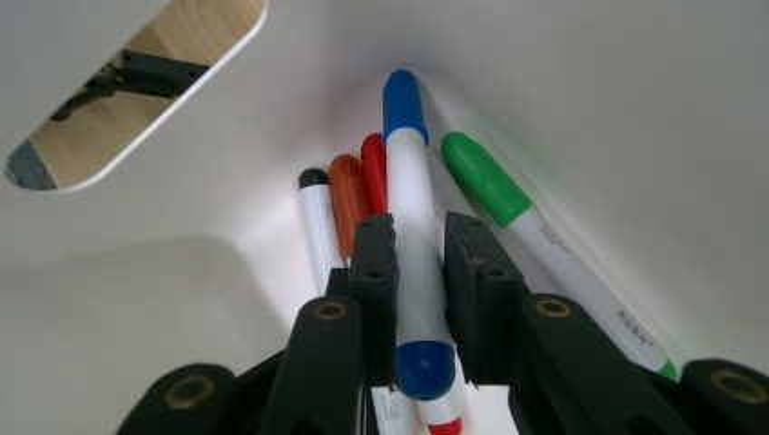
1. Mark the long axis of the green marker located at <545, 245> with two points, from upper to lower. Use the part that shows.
<444, 137> and <671, 381>
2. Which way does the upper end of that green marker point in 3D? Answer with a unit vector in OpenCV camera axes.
x=-0.65, y=-0.75, z=0.13
